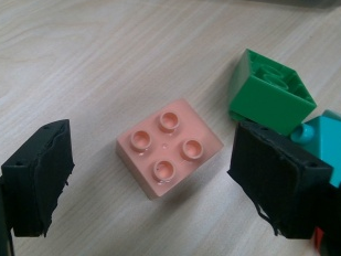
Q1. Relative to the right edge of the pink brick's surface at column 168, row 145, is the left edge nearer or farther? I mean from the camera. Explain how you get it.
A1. Normal (right, down, forward): x=0.22, y=-0.30, z=-0.93
Result: Nearer

